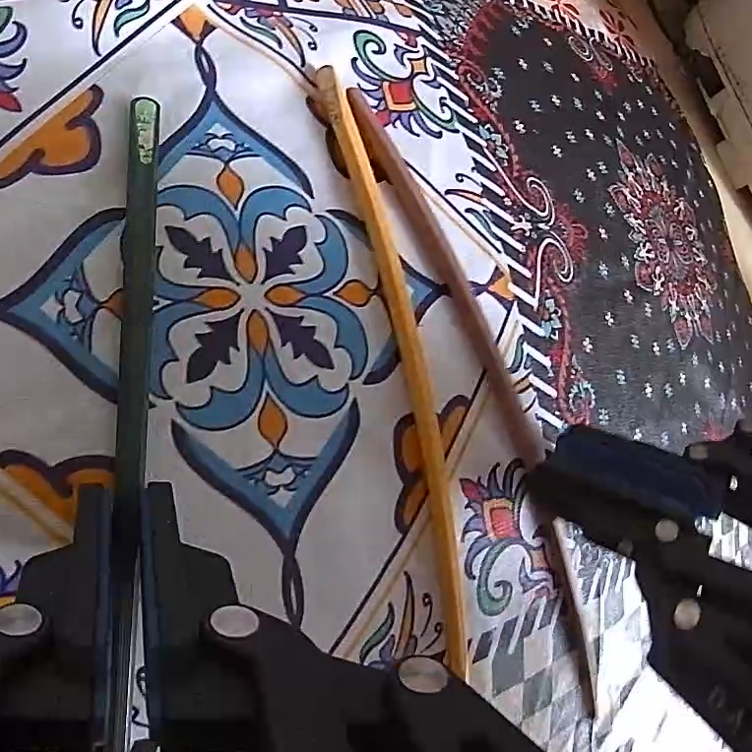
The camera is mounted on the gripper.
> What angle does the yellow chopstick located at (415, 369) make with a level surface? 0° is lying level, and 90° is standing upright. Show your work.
Ends: upper (321, 68); lower (459, 680)
Axis, lower to upper (right, down, forward): (-0.23, -0.97, 0.06)
Up: (0.55, -0.20, -0.81)
Result: 1°
